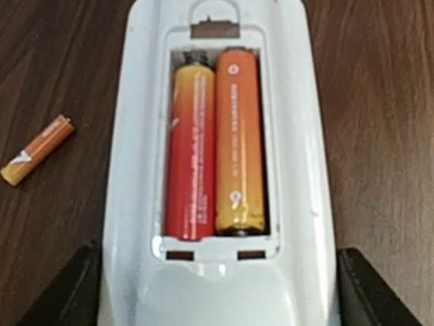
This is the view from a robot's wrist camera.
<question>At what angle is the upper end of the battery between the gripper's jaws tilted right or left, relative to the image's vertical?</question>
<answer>3° left</answer>
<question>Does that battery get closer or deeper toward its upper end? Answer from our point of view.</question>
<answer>Deeper</answer>
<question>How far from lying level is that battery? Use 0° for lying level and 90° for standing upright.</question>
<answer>1°</answer>
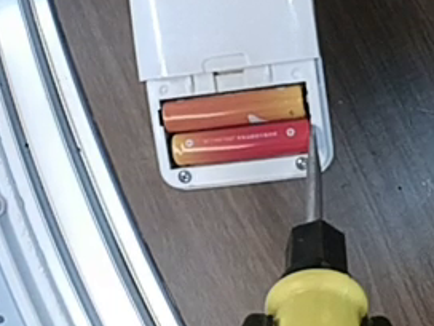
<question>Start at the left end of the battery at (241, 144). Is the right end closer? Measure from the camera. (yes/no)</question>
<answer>Yes</answer>
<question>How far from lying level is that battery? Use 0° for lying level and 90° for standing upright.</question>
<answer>2°</answer>
